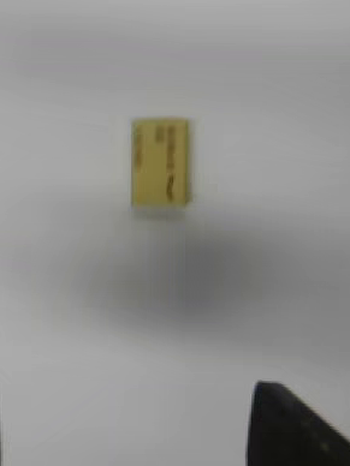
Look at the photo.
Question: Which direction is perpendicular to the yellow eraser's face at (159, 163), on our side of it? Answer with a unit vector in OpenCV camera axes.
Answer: x=0.02, y=0.02, z=-1.00

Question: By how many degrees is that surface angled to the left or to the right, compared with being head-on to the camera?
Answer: 0°

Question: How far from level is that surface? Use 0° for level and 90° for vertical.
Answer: 1°

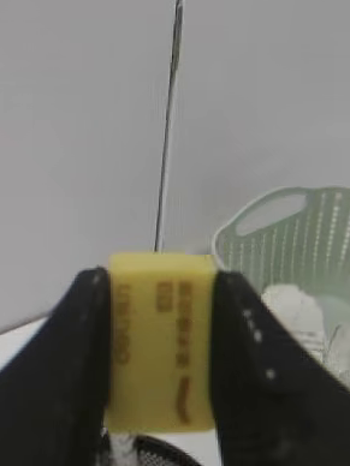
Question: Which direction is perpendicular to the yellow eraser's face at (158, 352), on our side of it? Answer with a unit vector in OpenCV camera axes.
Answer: x=0.07, y=0.27, z=-0.96

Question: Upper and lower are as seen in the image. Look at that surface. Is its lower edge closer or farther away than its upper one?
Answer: farther away

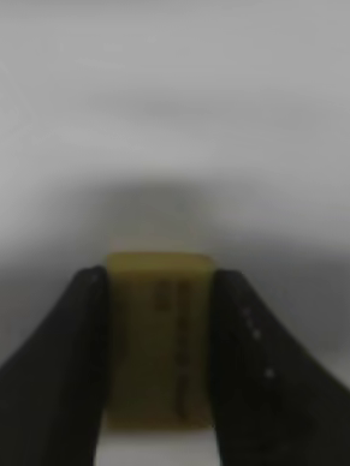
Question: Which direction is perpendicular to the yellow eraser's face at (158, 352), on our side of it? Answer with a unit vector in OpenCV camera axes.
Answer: x=0.11, y=0.10, z=-0.99

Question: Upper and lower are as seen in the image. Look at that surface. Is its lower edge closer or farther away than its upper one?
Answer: farther away

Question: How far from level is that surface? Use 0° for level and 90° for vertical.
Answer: 5°

